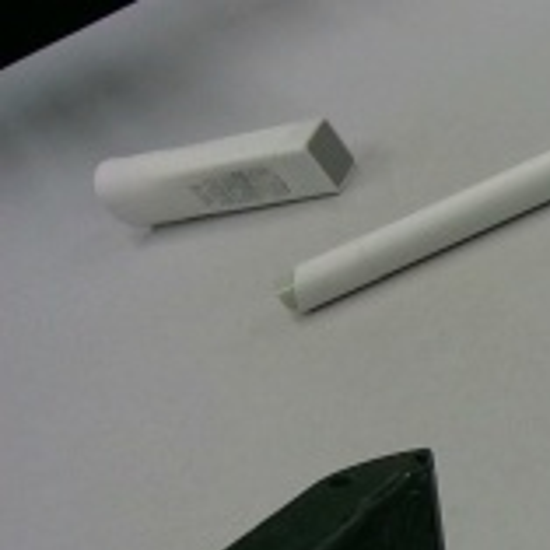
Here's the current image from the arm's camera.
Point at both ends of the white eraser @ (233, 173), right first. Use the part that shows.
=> (349, 151) and (100, 198)
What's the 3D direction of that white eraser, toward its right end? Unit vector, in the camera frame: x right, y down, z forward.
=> x=0.75, y=-0.17, z=-0.64
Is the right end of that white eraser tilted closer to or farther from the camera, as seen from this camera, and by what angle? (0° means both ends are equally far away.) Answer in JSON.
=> {"direction": "closer", "degrees": 41}
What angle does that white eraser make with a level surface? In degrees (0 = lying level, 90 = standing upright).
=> 2°.
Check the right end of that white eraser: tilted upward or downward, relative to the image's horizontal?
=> Up.
